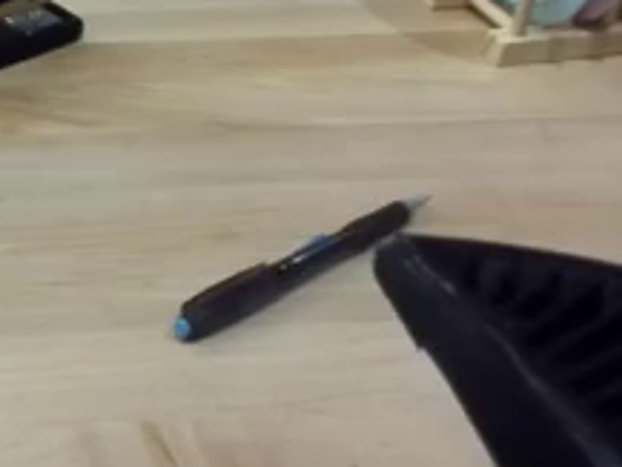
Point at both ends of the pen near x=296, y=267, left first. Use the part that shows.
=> x=172, y=332 and x=428, y=198
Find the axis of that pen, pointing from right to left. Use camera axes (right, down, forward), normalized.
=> [-0.66, 0.36, -0.66]
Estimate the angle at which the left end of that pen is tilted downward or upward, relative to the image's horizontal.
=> 27 degrees downward
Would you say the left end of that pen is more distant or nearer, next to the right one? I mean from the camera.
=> nearer
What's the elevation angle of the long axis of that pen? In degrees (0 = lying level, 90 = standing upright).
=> 1 degree
